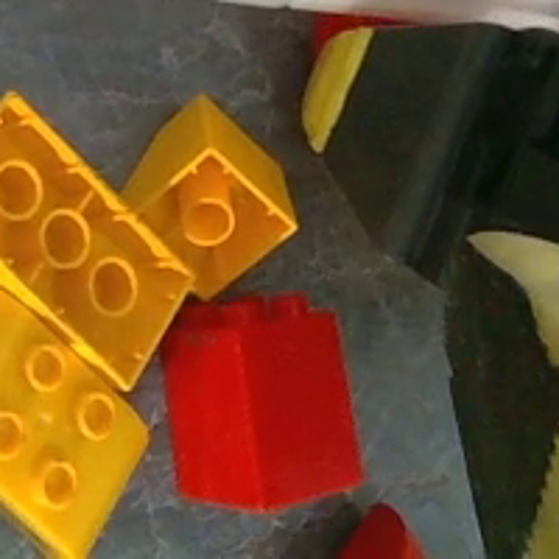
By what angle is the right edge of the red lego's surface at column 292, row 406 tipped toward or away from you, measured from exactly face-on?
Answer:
away by 39°
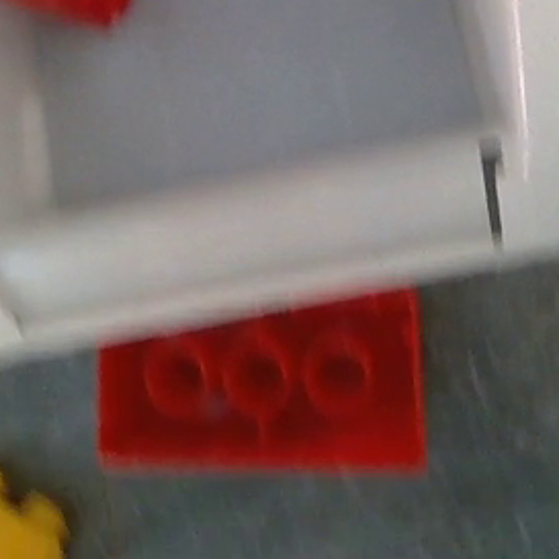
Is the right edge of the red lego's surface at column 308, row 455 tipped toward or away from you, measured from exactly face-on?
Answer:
toward
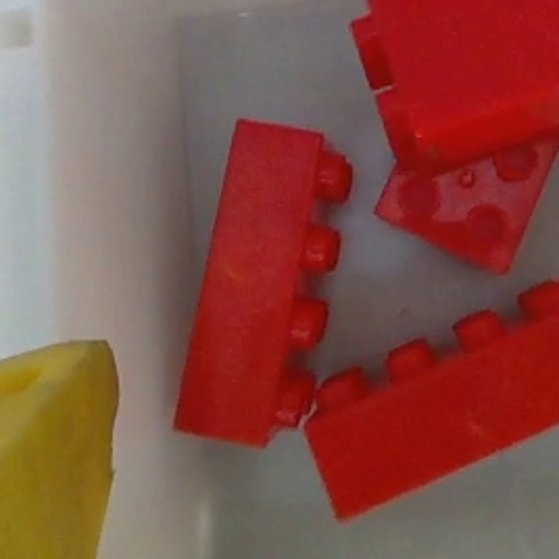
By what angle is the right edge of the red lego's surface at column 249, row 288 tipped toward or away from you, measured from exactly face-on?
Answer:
toward by 11°
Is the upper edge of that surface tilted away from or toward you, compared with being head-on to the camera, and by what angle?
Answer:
away by 1°
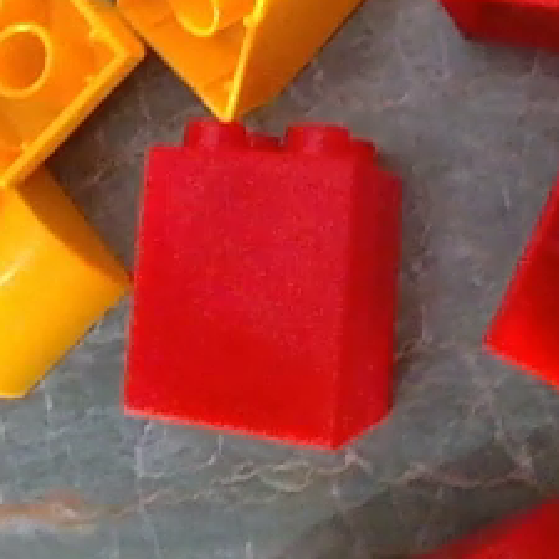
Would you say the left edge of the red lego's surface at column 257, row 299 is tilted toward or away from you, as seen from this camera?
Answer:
away
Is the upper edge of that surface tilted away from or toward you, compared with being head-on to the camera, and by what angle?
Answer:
toward by 3°
